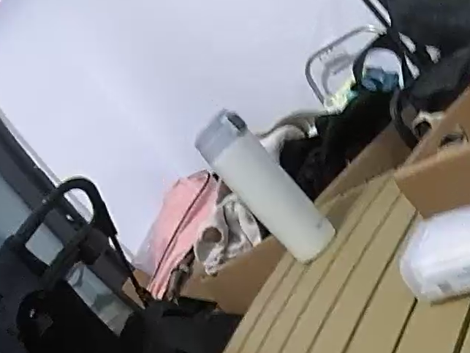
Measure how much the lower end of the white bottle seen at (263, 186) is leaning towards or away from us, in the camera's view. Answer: 8 deg away from us
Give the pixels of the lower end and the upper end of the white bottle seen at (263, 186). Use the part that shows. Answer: (321, 251) and (208, 123)
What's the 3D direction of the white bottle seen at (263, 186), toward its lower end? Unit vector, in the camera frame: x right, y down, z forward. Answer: x=0.68, y=0.73, z=0.07
